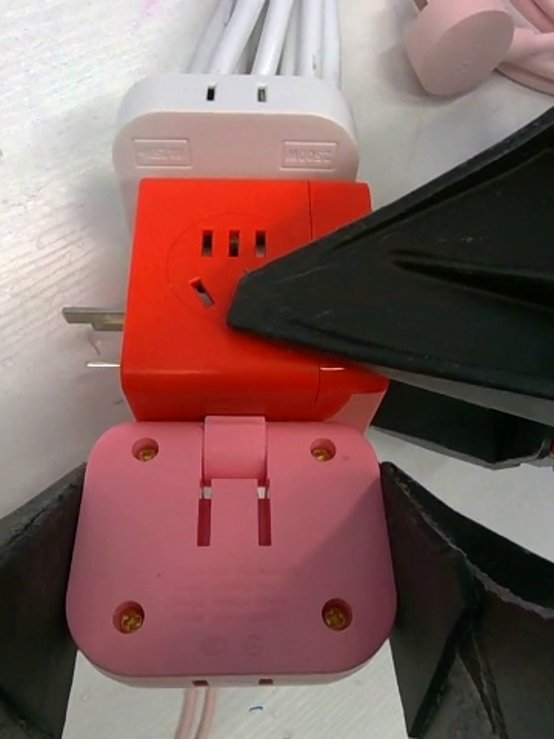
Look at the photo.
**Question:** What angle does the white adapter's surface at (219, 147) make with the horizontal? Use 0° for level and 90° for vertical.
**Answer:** 50°

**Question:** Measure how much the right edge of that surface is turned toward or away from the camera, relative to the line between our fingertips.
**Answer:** away by 1°

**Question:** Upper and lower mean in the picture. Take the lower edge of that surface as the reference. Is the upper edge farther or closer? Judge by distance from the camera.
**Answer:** closer

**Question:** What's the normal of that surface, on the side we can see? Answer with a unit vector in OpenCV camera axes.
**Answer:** x=0.03, y=0.72, z=-0.69

